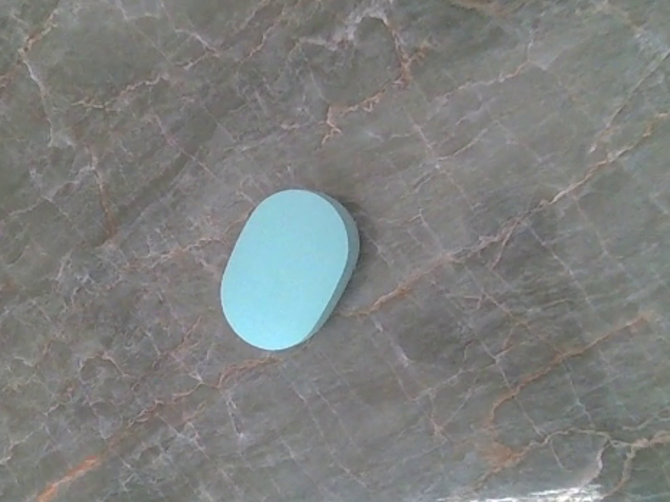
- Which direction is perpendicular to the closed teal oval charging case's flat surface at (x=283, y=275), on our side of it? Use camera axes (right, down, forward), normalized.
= x=-0.28, y=0.04, z=-0.96
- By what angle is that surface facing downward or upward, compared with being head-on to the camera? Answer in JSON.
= {"direction": "down", "degrees": 5}
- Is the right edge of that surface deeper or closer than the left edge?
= closer
